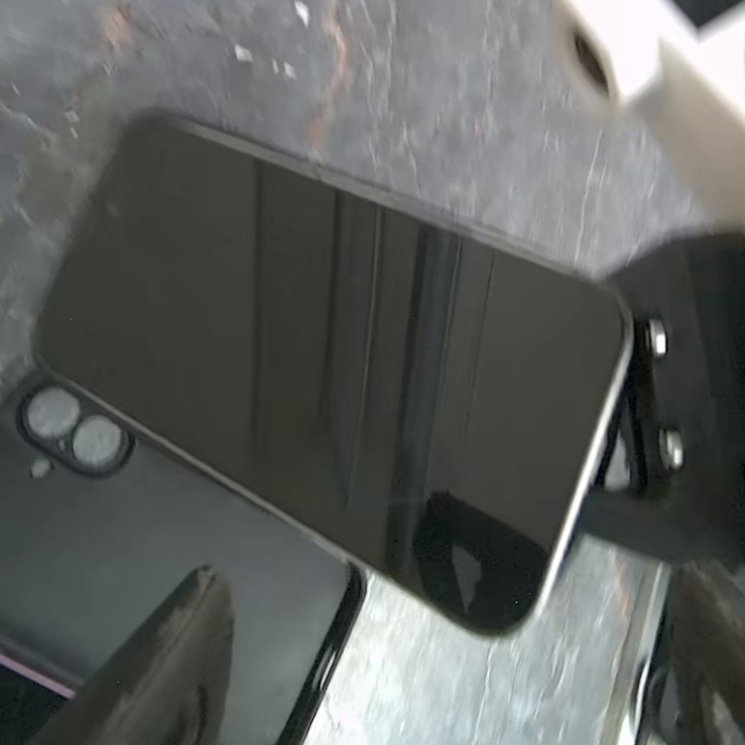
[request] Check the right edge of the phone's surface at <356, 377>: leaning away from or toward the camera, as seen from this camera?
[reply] toward
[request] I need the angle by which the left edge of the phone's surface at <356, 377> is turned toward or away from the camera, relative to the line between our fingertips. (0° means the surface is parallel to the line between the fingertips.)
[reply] 15 degrees away
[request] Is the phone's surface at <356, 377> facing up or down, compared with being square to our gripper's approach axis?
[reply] up
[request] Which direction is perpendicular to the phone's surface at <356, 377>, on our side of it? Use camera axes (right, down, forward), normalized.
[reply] [-0.36, -0.04, -0.93]
